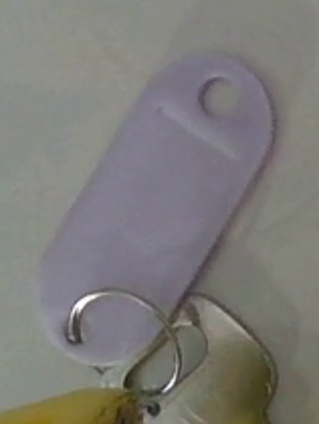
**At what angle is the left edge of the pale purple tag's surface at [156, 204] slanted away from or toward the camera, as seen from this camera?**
Away by 30°.

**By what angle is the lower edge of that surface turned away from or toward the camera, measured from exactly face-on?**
Toward by 1°.

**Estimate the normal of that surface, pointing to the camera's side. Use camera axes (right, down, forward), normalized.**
x=-0.50, y=-0.01, z=-0.87

